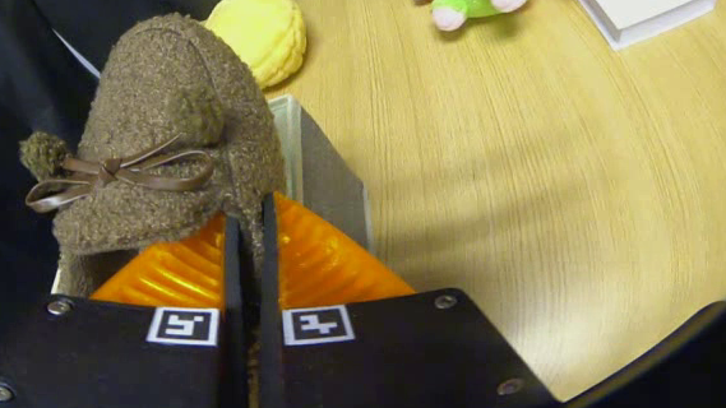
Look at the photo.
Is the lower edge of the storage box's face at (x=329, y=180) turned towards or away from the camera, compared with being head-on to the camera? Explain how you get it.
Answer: Normal (right, down, forward): (0.97, -0.17, -0.20)
Result: Towards.
